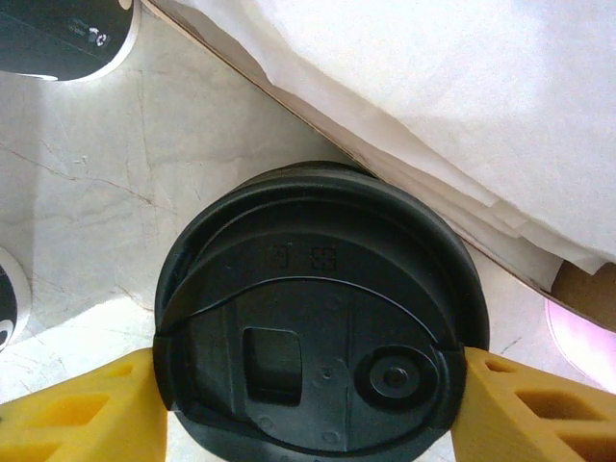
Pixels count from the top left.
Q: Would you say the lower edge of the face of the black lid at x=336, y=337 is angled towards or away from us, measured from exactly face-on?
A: away
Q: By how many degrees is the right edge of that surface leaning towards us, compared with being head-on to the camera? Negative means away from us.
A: 6
